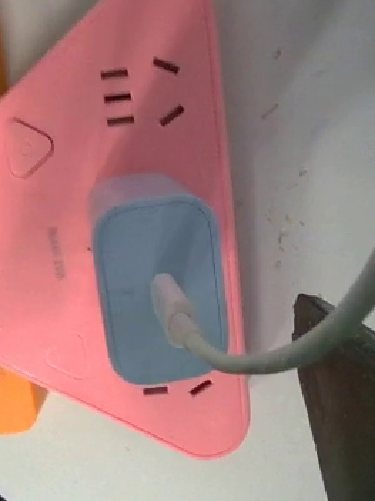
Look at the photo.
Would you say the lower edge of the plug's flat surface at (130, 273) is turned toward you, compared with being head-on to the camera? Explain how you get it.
Normal (right, down, forward): (0.07, 0.28, -0.96)
Result: no

